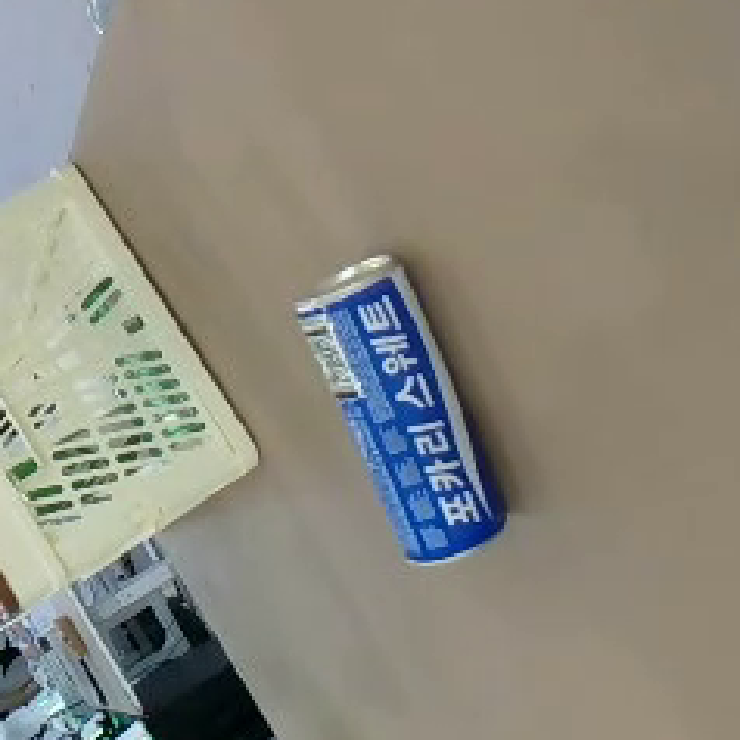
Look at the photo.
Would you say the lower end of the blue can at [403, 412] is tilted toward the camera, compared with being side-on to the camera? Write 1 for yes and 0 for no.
0
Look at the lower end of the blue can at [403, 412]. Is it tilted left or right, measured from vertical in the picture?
right
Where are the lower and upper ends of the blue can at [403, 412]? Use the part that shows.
[462, 556] and [340, 271]
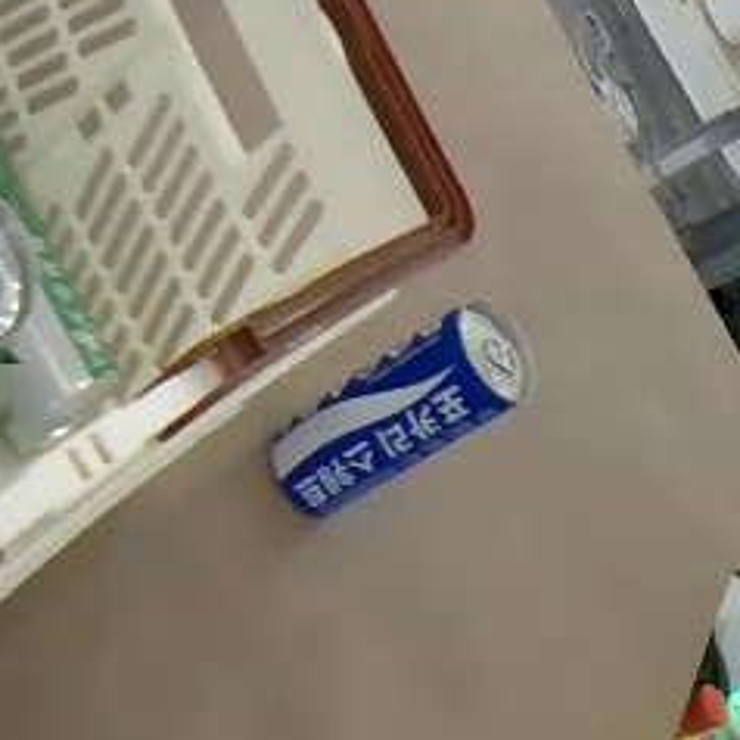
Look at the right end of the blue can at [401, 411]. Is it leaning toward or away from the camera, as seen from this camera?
toward
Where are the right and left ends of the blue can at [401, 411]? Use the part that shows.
[520, 335] and [284, 490]
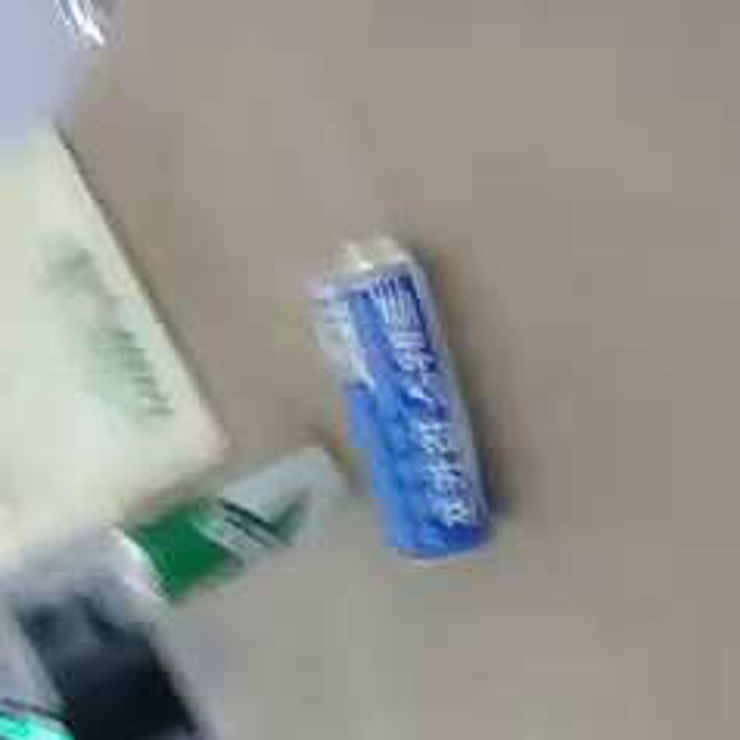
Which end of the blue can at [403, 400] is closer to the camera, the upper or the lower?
upper
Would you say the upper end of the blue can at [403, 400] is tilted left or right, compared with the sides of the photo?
left
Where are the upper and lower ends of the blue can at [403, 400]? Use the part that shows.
[354, 243] and [447, 558]
